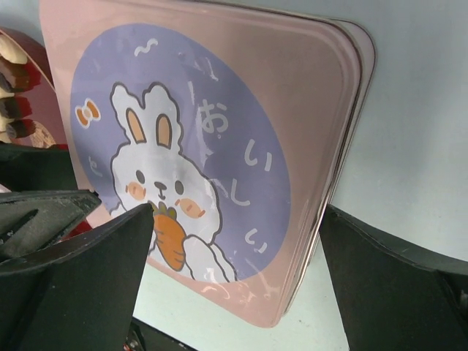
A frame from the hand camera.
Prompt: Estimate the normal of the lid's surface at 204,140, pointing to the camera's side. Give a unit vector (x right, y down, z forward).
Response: (-0.51, 0.41, -0.75)

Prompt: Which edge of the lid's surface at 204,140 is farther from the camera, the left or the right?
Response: left

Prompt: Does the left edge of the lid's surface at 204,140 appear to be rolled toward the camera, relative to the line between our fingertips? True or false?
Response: false

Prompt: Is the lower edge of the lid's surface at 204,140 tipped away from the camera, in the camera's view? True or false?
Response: true

